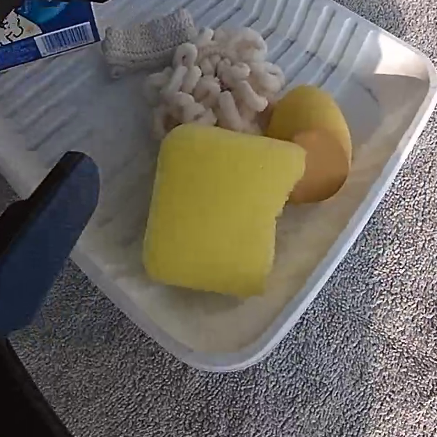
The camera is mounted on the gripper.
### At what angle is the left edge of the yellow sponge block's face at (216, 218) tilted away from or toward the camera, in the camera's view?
4° away

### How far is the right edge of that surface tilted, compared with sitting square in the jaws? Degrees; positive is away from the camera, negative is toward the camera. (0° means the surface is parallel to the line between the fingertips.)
3

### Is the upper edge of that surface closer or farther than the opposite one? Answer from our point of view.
closer

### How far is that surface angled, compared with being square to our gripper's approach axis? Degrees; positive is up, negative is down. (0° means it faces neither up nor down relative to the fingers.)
26

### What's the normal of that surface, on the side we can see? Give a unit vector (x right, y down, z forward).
(-0.06, 0.24, -0.97)

